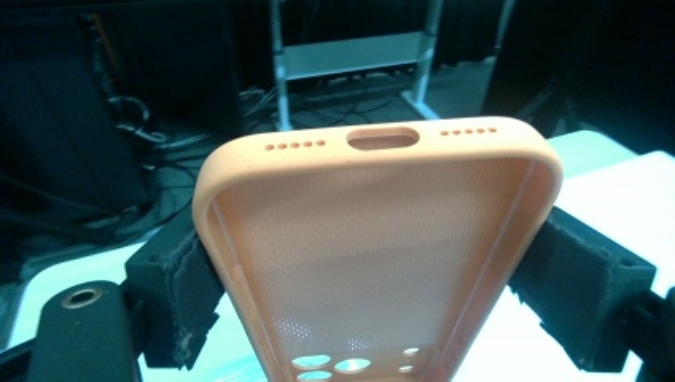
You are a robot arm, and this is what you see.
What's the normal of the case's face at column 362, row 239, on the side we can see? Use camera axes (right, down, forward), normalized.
(0.09, 0.68, -0.73)
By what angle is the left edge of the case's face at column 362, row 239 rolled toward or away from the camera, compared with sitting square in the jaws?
5 deg toward
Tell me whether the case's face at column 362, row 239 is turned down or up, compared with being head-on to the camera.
Down
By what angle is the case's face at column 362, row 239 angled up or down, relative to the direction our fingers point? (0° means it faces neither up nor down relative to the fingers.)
24 deg down
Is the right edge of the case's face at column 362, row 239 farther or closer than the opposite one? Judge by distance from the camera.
Farther
